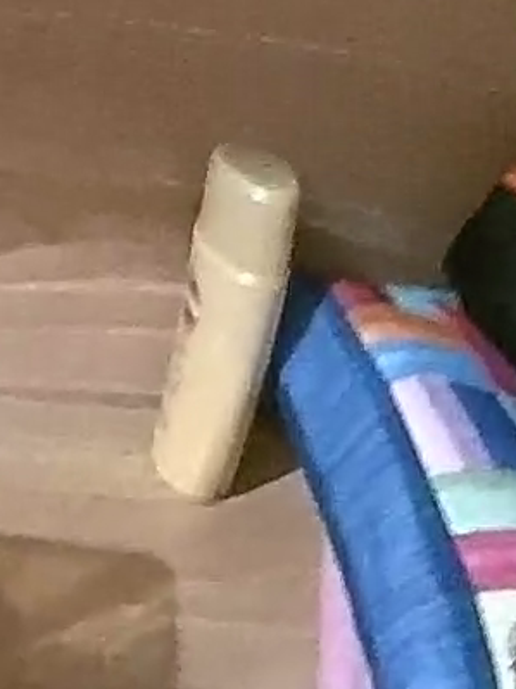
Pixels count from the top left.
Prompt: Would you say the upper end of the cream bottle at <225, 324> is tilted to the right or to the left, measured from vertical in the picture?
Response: To the right.

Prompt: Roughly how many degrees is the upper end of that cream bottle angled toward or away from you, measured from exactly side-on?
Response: 28 degrees toward me.

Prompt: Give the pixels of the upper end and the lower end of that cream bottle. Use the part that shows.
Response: <257, 151> and <182, 494>

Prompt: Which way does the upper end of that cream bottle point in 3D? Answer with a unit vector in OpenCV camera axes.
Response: (0.23, -0.85, -0.46)

